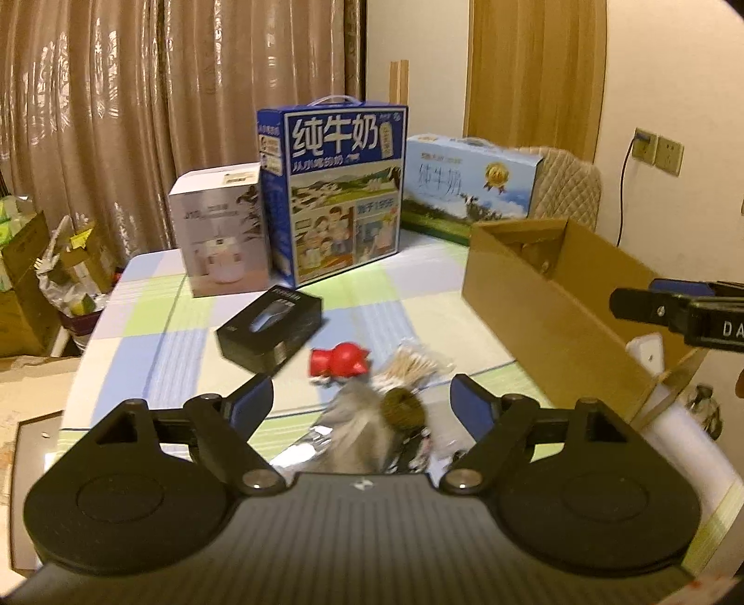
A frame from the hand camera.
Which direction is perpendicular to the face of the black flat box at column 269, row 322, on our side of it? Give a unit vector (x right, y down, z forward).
x=0.06, y=-0.81, z=-0.59
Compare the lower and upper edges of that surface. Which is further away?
upper
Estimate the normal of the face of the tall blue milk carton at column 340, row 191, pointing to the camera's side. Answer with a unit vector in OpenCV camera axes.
x=0.61, y=0.48, z=-0.64
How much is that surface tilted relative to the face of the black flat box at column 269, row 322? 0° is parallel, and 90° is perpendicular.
88 degrees
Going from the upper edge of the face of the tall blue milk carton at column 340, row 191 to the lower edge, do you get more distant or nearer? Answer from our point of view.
more distant
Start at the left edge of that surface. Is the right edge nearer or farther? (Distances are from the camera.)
farther
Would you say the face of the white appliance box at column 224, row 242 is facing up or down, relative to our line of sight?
down
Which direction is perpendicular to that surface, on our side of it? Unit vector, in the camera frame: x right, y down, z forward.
x=0.24, y=0.57, z=-0.78
